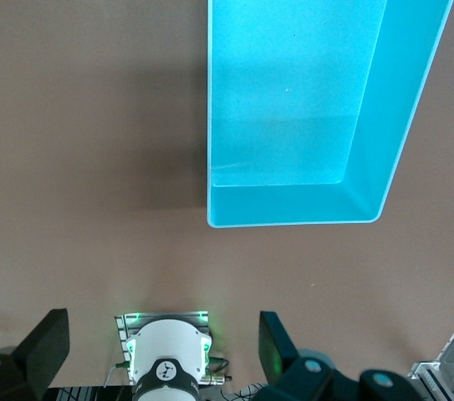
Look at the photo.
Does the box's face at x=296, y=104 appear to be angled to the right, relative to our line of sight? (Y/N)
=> Y
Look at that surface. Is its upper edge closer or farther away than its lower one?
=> closer
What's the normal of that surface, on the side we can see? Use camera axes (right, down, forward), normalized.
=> [0.13, 0.51, -0.85]
